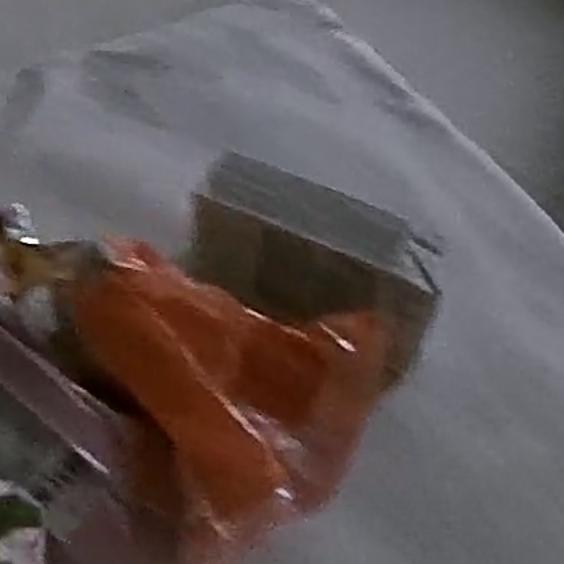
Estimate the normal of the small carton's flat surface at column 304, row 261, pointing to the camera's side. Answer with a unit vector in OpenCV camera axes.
(-0.34, 0.58, -0.74)
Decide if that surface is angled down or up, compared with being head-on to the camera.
down
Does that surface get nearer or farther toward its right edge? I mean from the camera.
nearer
